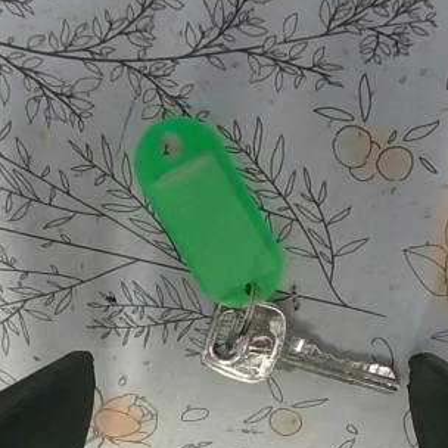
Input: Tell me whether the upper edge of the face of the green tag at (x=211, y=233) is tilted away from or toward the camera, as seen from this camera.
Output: toward
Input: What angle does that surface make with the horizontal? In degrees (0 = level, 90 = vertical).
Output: 3°
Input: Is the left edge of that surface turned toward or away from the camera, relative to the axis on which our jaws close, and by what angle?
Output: away by 3°
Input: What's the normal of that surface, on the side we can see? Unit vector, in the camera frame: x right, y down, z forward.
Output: (-0.11, 0.24, -0.96)
